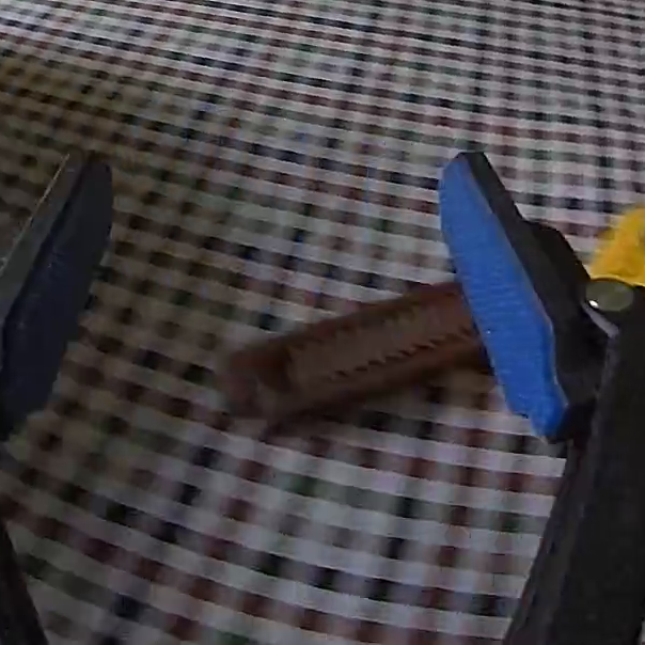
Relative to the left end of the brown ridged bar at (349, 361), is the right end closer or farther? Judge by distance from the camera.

farther

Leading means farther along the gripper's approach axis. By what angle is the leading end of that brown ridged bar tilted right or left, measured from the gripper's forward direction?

71 degrees right

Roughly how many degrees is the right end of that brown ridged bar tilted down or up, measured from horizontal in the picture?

21 degrees up

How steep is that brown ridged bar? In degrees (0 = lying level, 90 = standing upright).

2 degrees

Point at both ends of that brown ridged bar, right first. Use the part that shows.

(469, 309) and (225, 403)

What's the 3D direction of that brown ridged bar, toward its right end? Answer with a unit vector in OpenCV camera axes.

[0.92, -0.34, 0.20]

